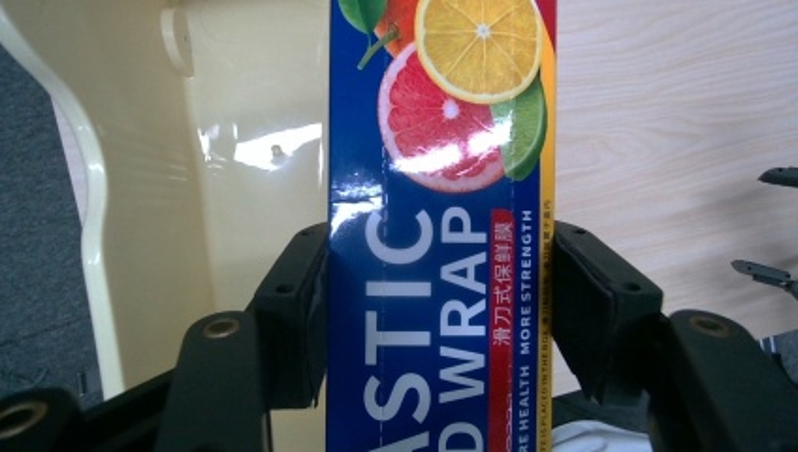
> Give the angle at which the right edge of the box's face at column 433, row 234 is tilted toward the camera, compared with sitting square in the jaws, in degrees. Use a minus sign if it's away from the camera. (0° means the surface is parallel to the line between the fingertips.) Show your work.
Normal (right, down, forward): x=0.05, y=-0.01, z=-1.00
Line between the fingertips: x=1.00, y=0.00, z=0.00
Result: -3
